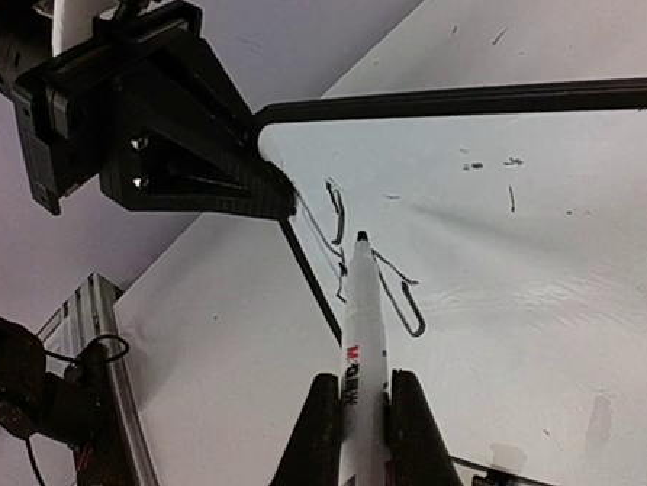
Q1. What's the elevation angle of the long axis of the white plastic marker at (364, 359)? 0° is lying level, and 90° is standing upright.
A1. 18°

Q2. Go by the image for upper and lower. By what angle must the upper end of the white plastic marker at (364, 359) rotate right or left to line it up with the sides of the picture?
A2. 0°

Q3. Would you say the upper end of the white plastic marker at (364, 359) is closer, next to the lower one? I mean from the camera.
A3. No

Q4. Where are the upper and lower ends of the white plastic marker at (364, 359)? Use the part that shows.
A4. (364, 232) and (366, 485)

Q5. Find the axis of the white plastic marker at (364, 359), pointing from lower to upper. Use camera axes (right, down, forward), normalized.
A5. (0.07, -0.56, 0.82)

